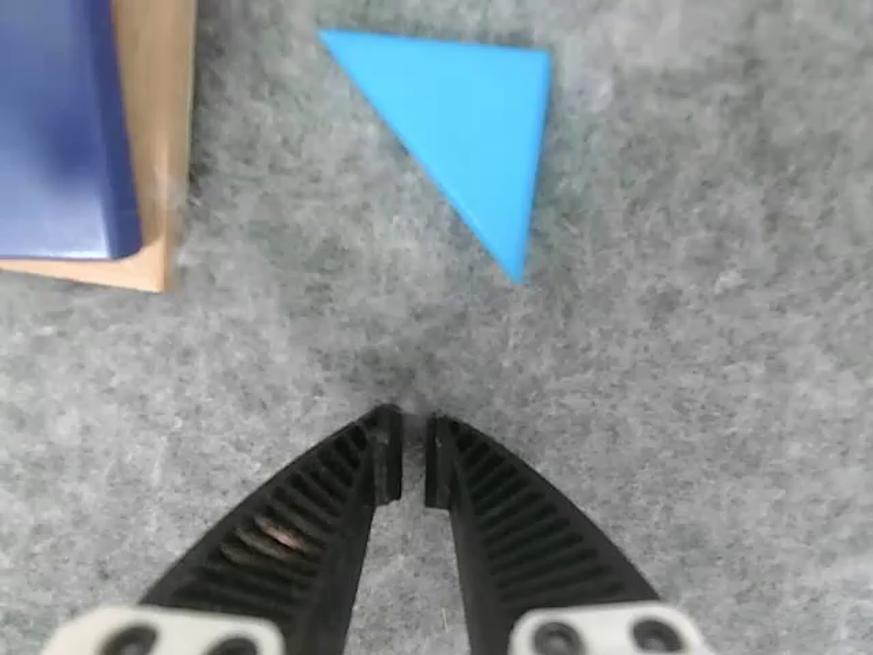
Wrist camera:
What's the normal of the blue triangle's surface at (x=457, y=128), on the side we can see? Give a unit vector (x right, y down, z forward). [-0.05, 0.25, -0.97]
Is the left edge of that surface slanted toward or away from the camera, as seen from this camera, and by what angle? 1 deg away
